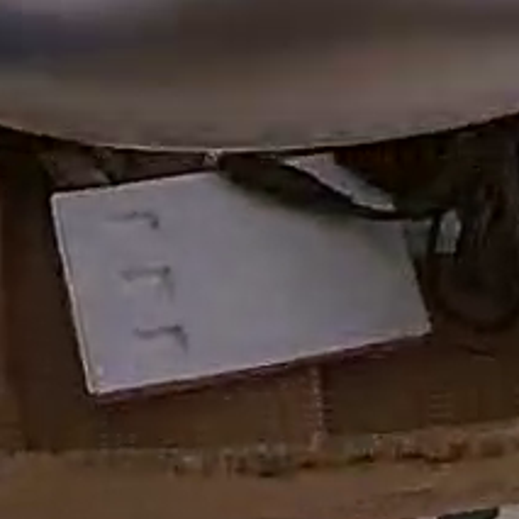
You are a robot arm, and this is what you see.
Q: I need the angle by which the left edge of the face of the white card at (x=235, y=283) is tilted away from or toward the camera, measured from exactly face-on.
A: 1 deg toward the camera
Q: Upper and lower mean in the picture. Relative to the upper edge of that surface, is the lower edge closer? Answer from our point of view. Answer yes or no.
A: yes
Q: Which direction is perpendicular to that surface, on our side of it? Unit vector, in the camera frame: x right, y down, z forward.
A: x=0.03, y=-0.21, z=-0.98
